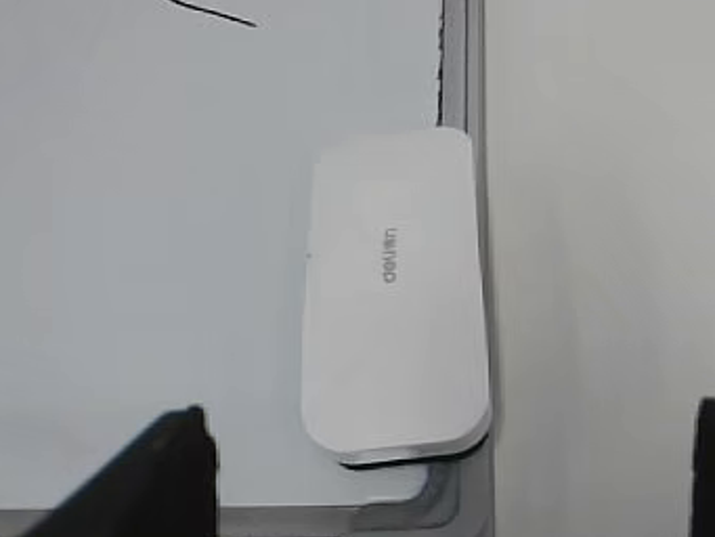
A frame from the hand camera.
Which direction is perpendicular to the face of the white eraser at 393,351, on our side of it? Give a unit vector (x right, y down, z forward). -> x=-0.18, y=-0.57, z=-0.80
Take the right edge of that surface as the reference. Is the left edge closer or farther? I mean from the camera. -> farther
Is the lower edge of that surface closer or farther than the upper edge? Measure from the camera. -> closer
